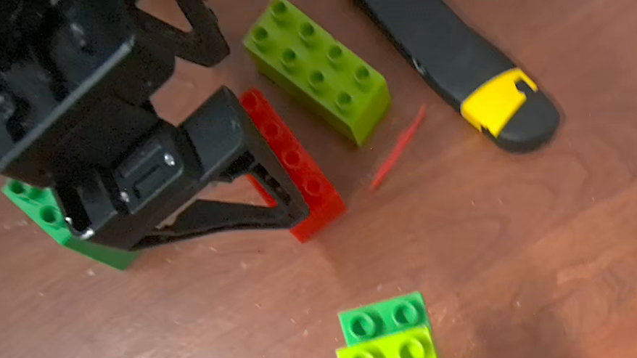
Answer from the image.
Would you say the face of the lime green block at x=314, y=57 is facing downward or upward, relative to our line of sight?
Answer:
Up
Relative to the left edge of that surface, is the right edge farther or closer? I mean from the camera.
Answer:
Closer
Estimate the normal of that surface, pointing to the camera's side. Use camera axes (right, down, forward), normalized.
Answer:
x=-0.26, y=-0.36, z=-0.90
